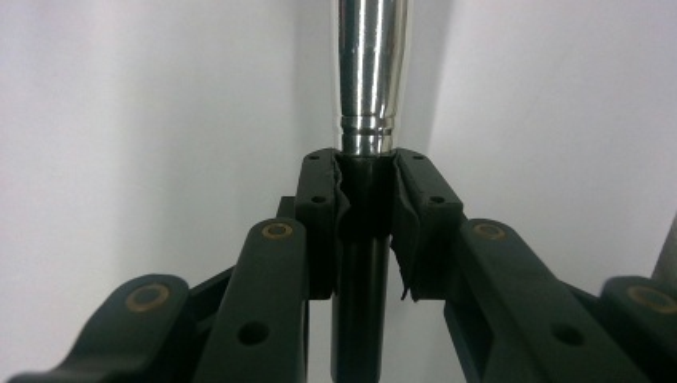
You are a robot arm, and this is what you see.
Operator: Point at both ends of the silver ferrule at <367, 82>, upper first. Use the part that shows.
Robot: <373, 0> and <362, 155>
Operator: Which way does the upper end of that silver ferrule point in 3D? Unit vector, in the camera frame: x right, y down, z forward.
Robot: [0.05, -0.96, -0.27]
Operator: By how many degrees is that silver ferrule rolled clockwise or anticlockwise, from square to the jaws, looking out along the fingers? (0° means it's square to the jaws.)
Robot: Clockwise by 3 deg.
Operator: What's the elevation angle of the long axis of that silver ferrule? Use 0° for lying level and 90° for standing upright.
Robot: 4 deg.
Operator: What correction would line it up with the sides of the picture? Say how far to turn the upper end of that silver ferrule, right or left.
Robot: Turn it left by 4 deg.
